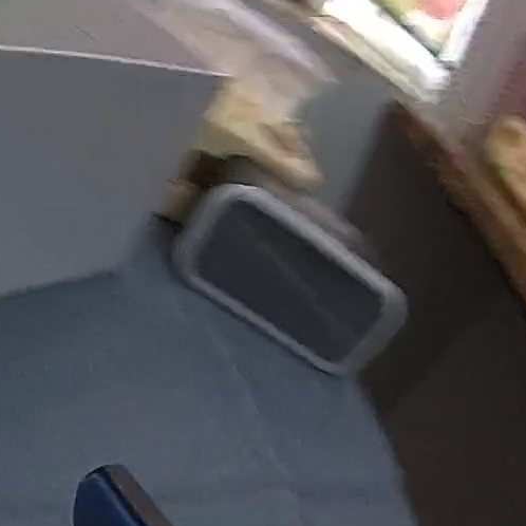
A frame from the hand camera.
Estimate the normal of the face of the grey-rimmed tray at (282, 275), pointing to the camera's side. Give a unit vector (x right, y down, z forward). (0.04, 0.50, -0.86)
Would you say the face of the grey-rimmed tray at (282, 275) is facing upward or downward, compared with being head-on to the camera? Down.
